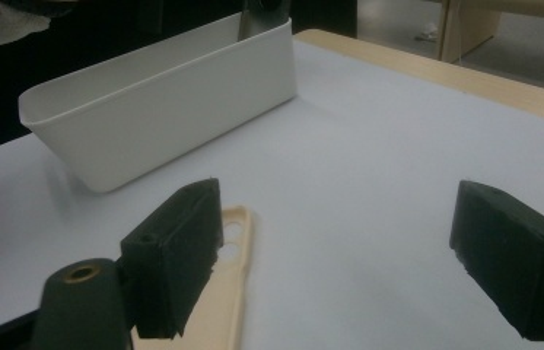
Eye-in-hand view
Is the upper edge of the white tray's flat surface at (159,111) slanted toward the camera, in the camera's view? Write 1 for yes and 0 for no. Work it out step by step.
Normal (right, down, forward): x=0.53, y=0.51, z=-0.67
Result: 1
